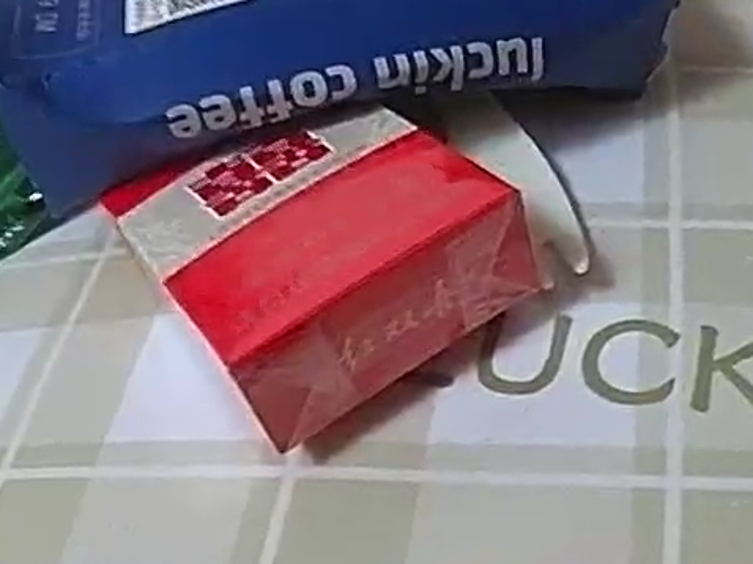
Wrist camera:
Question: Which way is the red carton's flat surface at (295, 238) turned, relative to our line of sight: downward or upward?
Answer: Up

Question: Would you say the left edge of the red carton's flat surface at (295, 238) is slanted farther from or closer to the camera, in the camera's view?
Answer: Farther

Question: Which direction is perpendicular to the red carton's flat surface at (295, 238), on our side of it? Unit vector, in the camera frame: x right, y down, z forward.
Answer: [-0.27, -0.72, -0.64]

